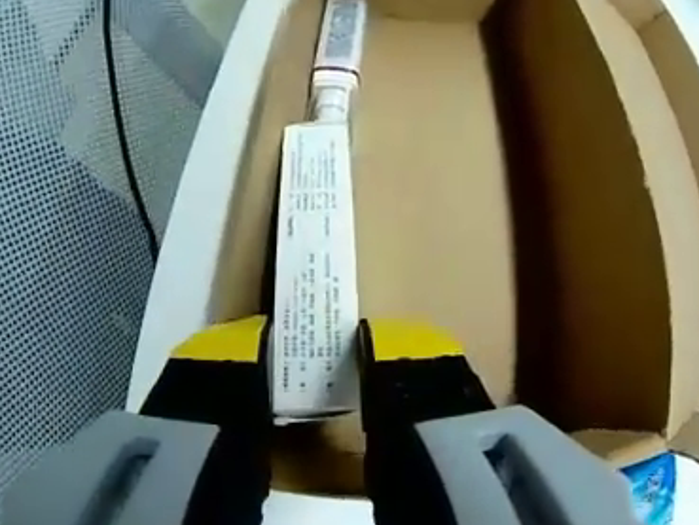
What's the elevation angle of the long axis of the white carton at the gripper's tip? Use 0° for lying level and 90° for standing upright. 14°
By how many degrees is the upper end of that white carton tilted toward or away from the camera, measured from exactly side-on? 33° away
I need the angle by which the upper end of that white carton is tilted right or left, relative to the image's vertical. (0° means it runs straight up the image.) 1° right
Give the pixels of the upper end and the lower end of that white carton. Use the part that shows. (318, 123) and (312, 423)
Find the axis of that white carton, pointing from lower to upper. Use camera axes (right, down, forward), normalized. [-0.04, -0.87, 0.49]
